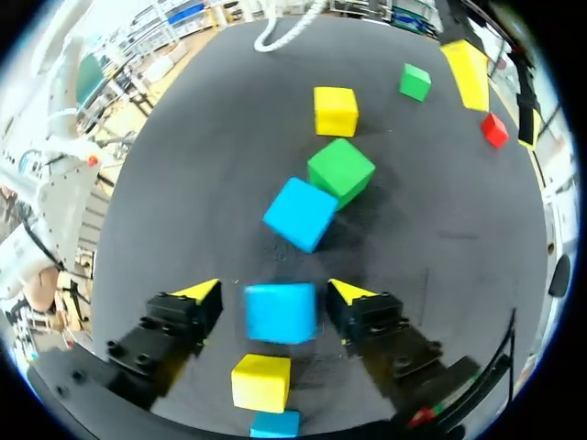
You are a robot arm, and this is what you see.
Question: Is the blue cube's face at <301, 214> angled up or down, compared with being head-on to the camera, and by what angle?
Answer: 17° up

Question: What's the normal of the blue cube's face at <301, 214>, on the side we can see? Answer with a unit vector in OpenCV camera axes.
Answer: [-0.09, -0.27, -0.96]

